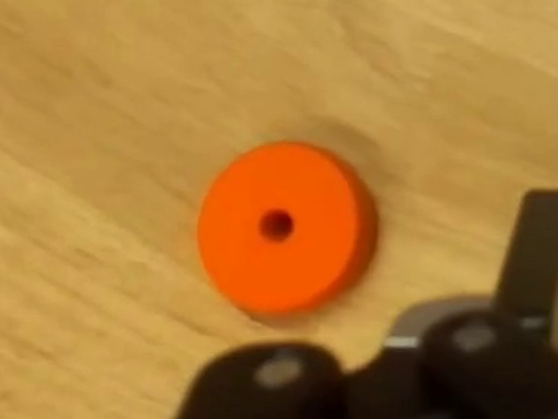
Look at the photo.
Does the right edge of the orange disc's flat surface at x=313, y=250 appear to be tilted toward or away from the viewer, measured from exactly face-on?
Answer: toward
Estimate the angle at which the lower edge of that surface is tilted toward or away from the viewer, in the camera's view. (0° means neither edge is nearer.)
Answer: 3 deg toward
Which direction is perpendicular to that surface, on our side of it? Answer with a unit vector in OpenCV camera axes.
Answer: (-0.38, -0.09, -0.92)
